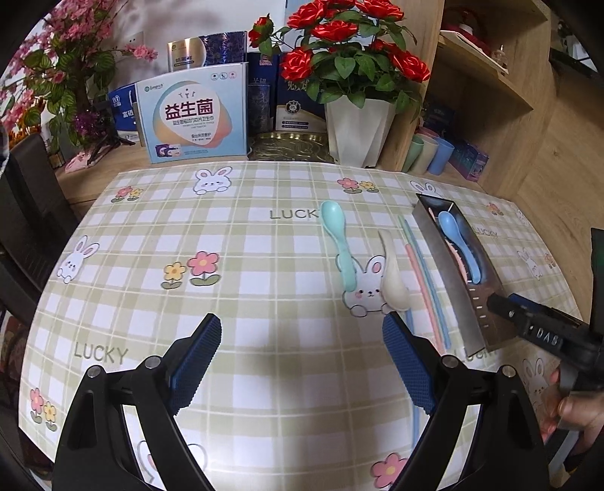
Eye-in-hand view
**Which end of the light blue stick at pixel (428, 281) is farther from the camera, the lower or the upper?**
upper

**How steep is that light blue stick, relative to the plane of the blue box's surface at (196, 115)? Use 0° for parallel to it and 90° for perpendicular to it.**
85 degrees

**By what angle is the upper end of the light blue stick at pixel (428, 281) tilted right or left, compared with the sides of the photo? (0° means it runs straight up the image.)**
20 degrees left

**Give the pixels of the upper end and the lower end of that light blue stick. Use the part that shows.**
(401, 215) and (449, 348)

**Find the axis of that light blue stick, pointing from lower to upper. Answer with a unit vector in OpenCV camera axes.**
(-0.01, -0.73, 0.68)

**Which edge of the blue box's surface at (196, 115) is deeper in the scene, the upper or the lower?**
lower

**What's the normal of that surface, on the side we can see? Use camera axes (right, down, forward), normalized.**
(0.10, 0.74, -0.67)

